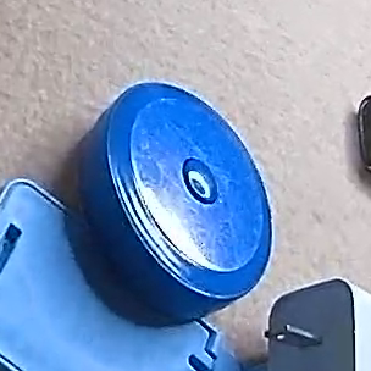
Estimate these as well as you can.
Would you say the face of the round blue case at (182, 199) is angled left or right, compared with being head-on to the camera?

Right.

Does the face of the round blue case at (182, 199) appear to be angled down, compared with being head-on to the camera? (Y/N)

N

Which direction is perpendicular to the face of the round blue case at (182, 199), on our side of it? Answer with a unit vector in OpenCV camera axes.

[0.62, -0.43, -0.66]

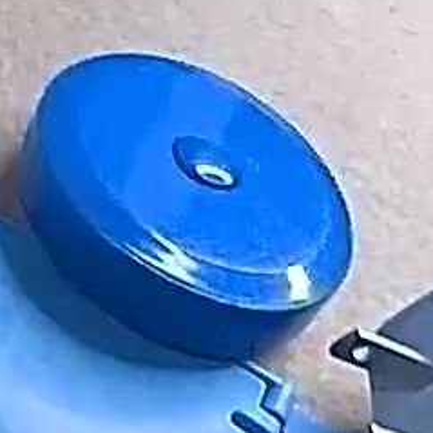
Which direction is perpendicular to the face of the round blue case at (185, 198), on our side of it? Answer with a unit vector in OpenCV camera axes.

[0.41, -0.62, -0.67]

